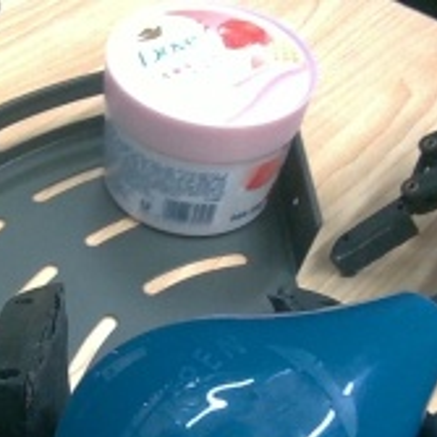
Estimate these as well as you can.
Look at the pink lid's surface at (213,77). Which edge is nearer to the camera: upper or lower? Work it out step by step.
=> Normal (right, down, forward): (0.19, -0.66, -0.73)
Result: Lower.
